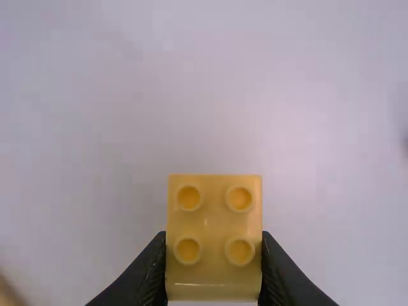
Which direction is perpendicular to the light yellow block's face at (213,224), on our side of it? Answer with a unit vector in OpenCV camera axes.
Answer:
[-0.08, -0.12, -0.99]
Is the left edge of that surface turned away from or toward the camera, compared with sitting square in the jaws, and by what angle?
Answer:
away by 3°
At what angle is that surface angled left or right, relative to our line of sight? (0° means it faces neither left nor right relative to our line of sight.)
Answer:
left by 2°
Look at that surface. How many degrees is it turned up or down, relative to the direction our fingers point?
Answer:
up by 32°
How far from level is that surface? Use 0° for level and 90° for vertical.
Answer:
7°
